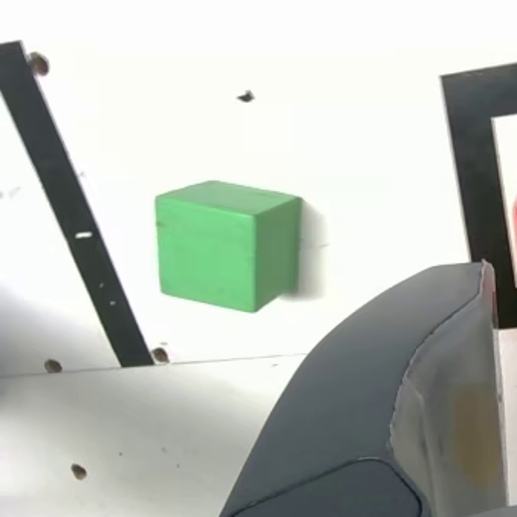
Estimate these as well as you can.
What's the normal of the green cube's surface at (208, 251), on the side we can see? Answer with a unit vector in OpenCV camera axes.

[-0.46, 0.27, -0.85]

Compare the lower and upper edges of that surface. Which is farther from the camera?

Lower

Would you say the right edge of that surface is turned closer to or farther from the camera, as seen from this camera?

Closer

